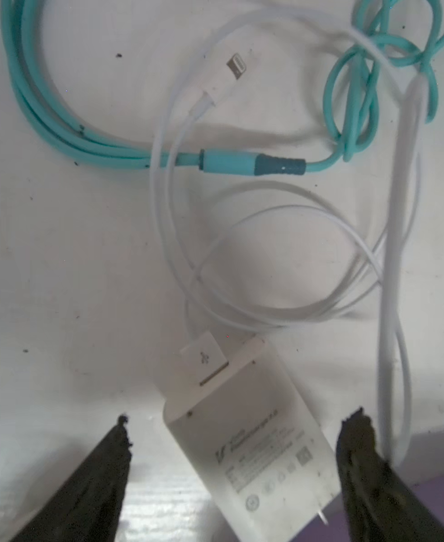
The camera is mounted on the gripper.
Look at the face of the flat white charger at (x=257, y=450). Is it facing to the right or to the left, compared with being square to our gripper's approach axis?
Right.
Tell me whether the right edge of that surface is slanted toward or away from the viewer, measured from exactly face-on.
Away.
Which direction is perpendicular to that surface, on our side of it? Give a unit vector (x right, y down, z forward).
x=0.22, y=-0.03, z=-0.98
